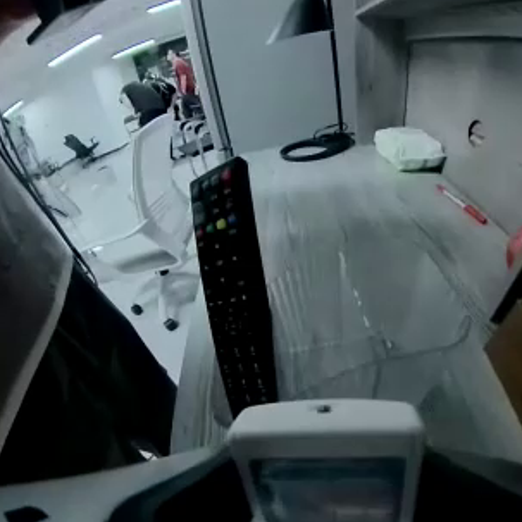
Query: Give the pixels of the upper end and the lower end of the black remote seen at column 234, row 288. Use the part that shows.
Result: column 219, row 158 and column 257, row 411
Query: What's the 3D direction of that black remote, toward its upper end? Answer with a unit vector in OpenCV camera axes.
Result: [-0.13, -0.98, 0.15]
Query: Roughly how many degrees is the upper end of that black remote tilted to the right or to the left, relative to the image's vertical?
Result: 8° left
